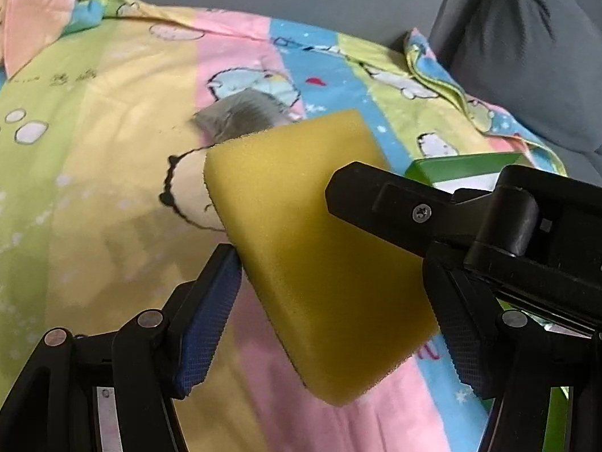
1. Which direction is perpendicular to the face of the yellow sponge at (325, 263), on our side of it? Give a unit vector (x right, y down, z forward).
[0.26, -0.16, -0.95]
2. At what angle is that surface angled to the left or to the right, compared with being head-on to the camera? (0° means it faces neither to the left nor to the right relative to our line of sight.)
19° right
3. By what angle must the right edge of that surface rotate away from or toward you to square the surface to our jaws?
Turn it 19° toward me
